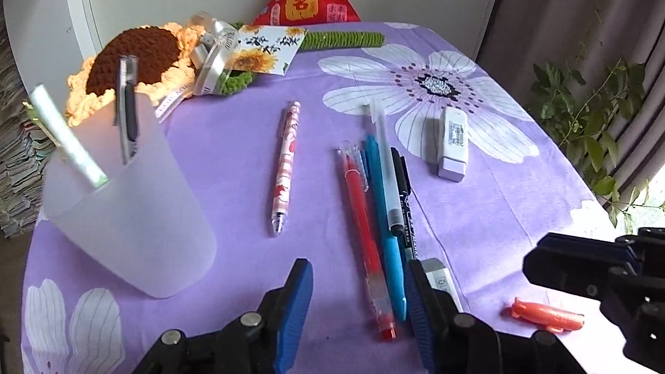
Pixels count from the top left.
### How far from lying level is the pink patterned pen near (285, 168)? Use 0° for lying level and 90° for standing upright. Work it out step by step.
Ends: upper (295, 101); lower (277, 235)
Axis, lower to upper (right, down, forward): x=-0.01, y=-0.79, z=0.61
Up: x=0.02, y=-0.61, z=-0.79
Result: 0°

